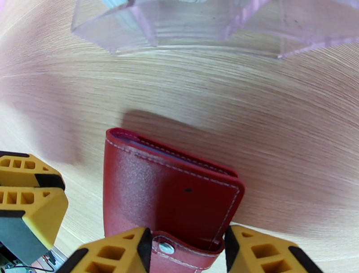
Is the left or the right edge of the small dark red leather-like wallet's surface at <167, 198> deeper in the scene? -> Left
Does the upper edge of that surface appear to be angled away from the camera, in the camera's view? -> No
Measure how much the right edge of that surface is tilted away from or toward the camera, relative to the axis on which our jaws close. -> Toward by 16°
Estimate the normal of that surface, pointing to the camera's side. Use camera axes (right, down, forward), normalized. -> [-0.30, 0.21, -0.93]
